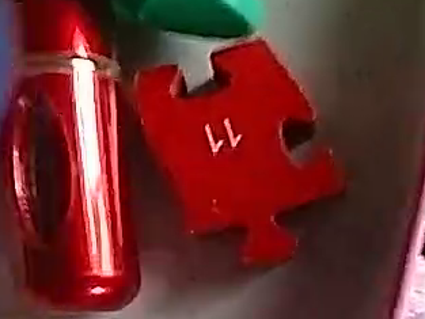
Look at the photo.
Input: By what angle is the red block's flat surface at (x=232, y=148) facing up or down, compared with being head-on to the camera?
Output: 12 degrees up
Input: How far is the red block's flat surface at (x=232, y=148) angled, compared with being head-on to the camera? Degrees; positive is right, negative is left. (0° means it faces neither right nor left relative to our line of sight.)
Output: -4
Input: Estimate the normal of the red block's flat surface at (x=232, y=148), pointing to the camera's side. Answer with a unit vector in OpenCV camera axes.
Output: [-0.09, -0.19, -0.98]
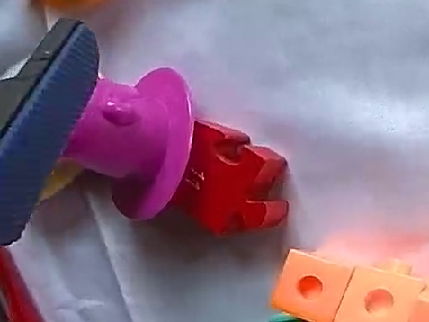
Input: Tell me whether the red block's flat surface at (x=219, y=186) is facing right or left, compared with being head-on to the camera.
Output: left
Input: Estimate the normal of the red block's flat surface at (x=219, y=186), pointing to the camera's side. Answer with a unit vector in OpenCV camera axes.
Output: [-0.49, 0.01, -0.87]
